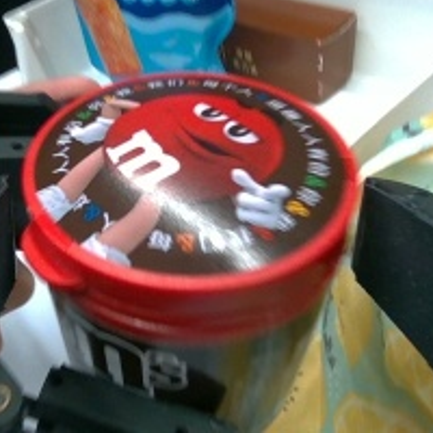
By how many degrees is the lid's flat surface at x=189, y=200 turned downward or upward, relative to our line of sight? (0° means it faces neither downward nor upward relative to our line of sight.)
Upward by 44°.
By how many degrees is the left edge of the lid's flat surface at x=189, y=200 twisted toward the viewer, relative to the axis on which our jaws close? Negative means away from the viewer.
-1
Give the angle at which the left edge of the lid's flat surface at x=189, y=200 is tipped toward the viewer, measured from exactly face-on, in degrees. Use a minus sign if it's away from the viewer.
5
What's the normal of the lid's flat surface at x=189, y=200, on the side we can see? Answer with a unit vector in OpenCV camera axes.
x=0.10, y=-0.67, z=-0.73
